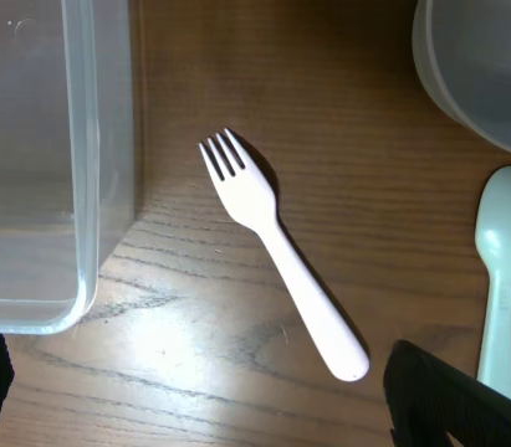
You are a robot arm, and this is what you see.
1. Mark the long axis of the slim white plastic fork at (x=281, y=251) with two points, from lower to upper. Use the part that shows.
(x=359, y=379) and (x=211, y=137)
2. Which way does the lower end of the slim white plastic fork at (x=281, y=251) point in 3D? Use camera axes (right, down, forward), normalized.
x=0.51, y=0.83, z=0.23
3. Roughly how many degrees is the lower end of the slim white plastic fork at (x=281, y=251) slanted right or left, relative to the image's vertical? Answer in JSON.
{"direction": "right", "degrees": 31}
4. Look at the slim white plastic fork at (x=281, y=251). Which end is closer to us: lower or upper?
Upper.
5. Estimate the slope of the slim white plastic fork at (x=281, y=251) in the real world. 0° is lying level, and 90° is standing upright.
1°.
